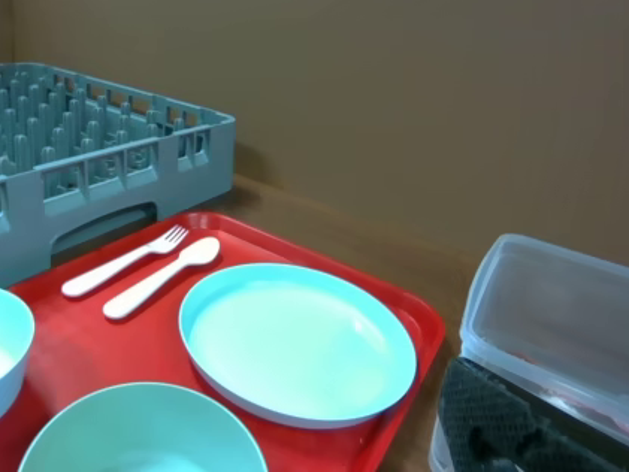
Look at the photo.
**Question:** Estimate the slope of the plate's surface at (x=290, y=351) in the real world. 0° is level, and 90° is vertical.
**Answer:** 1°

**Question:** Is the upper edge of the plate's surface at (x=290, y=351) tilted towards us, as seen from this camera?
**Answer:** No

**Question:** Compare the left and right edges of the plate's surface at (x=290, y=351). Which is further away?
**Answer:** Right

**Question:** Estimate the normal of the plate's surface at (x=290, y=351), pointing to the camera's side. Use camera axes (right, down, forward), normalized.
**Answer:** x=0.18, y=-0.88, z=-0.45

